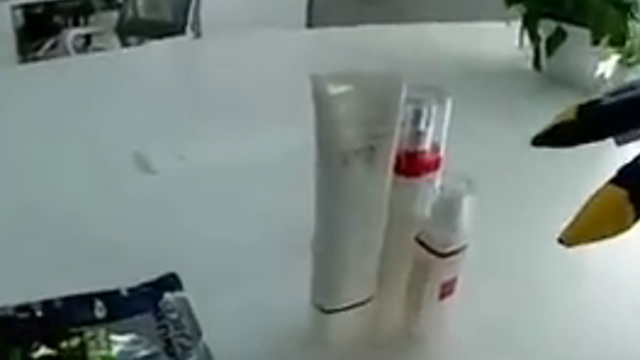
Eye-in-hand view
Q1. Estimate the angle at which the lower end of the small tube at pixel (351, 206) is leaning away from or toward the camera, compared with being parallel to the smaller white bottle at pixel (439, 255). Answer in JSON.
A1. {"direction": "away", "degrees": 5}

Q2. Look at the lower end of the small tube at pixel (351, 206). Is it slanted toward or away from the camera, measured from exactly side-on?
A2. away

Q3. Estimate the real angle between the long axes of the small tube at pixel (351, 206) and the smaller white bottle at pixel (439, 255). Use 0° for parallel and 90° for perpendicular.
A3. 7 degrees

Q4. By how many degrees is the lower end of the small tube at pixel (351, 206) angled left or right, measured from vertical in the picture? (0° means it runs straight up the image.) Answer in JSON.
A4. {"direction": "left", "degrees": 4}

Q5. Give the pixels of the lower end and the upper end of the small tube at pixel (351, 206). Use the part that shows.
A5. (338, 340) and (359, 73)

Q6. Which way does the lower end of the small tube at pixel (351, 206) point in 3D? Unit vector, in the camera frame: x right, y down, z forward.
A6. [-0.03, 0.89, 0.45]

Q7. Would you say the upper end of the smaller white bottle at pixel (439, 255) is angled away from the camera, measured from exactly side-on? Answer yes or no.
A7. no

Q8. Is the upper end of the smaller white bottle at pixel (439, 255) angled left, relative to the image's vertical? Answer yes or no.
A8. no

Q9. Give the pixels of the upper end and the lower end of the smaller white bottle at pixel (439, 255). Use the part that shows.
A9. (458, 175) and (417, 335)

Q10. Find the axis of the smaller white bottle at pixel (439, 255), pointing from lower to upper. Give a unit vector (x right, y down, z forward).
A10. [0.11, -0.92, -0.37]

